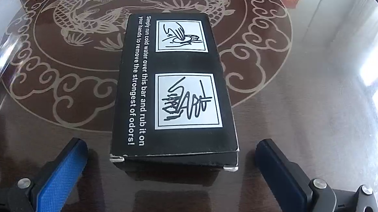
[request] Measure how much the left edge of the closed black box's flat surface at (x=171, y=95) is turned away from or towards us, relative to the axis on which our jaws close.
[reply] 1° away
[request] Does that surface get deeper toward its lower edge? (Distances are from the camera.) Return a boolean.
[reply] False
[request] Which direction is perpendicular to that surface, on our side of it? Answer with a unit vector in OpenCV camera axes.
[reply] [0.07, -0.48, -0.87]
